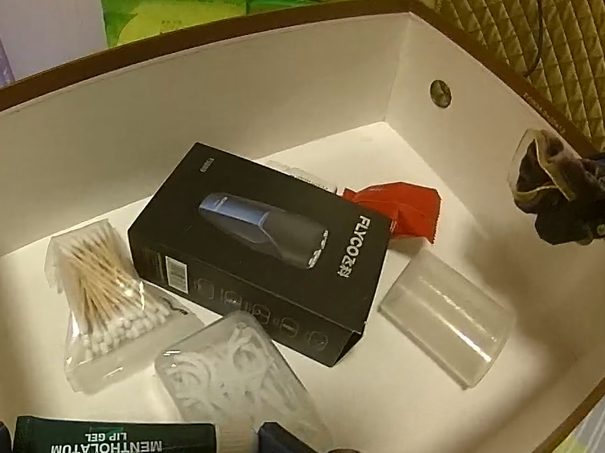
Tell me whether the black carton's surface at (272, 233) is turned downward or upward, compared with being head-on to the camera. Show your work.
Normal (right, down, forward): (0.15, -0.61, -0.77)
Result: upward
